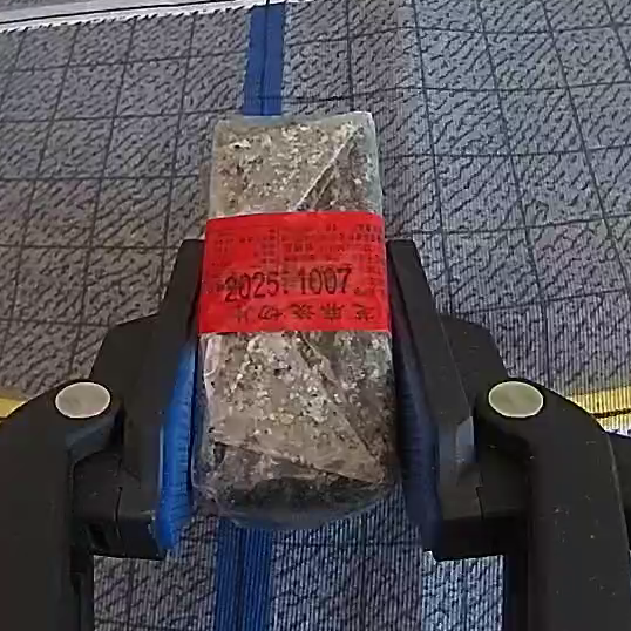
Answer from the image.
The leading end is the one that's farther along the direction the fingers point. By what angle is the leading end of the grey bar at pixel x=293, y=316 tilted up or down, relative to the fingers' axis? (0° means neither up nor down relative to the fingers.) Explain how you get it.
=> Ends: upper x=289, y=114; lower x=296, y=516
Axis, lower to upper (right, down, forward): (-0.03, -0.94, 0.35)
Fingers: (-0.03, -0.56, 0.83)
Result: up by 36°
